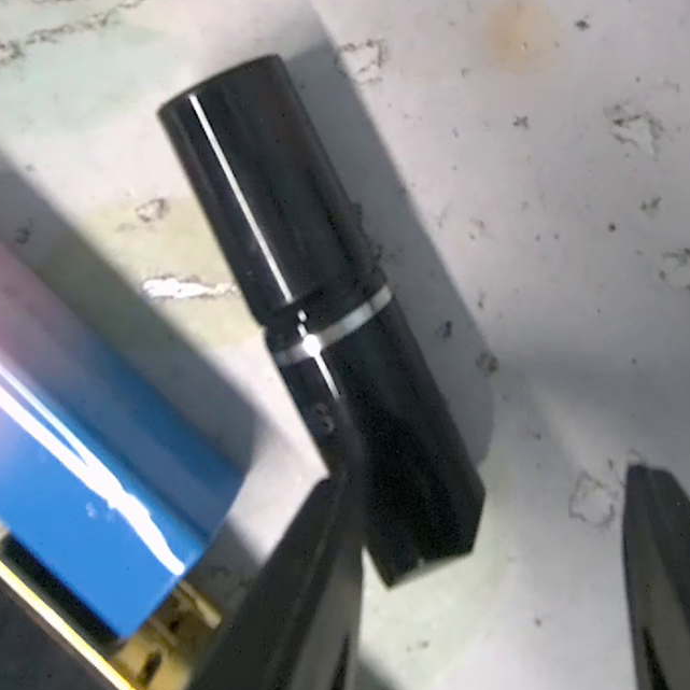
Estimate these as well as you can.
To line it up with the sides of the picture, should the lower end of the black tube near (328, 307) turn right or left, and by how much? turn it 25° left
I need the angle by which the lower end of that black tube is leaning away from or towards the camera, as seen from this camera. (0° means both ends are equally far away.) 12° away from the camera
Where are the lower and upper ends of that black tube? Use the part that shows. (450, 564) and (218, 75)
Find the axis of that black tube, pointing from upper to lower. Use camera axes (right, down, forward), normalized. [0.47, 0.85, 0.24]
